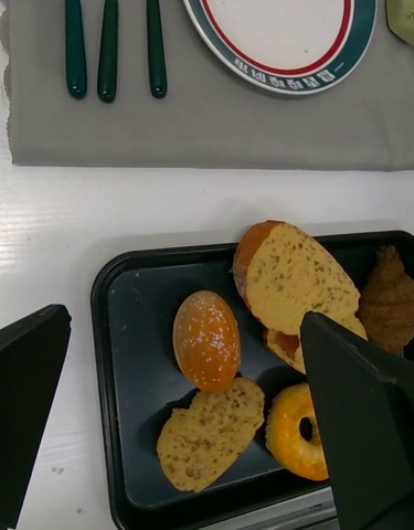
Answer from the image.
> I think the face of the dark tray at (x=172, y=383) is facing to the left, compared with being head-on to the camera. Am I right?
No
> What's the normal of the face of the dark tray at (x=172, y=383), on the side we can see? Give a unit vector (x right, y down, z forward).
[0.35, 0.03, -0.94]
